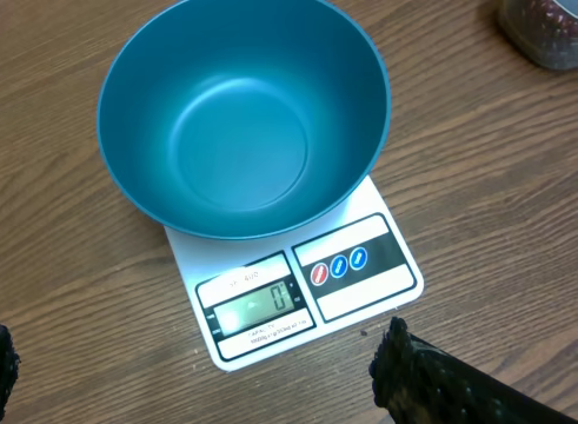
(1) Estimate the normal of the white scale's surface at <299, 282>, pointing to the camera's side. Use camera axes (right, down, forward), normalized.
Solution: [0.10, -0.22, -0.97]
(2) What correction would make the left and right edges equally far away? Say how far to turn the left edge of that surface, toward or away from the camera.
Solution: Turn it 7° away from the camera.
